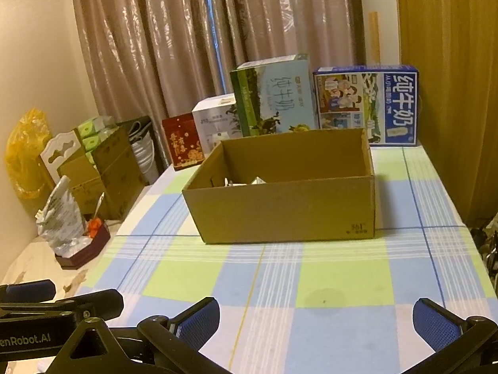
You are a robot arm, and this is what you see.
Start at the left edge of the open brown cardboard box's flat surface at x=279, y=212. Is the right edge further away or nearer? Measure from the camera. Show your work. Normal (right, down, forward): x=-0.24, y=0.55, z=-0.80
Result: nearer
